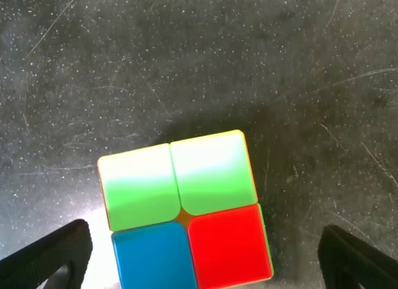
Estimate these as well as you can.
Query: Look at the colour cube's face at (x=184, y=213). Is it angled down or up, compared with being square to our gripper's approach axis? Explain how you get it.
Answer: Normal (right, down, forward): x=-0.02, y=-0.08, z=-1.00
Fingers: x=0.04, y=-0.47, z=0.88
Result: Up.
